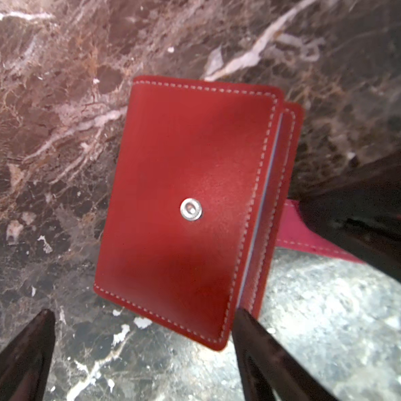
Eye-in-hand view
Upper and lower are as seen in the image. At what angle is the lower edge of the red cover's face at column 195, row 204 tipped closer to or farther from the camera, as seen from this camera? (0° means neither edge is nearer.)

farther by 2°

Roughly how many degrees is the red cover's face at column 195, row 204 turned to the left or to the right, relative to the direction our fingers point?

left by 23°

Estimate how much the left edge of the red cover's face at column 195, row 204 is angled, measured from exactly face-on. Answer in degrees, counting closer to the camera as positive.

-7

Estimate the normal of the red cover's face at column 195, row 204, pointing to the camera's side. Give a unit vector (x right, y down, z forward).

(-0.11, 0.03, -0.99)

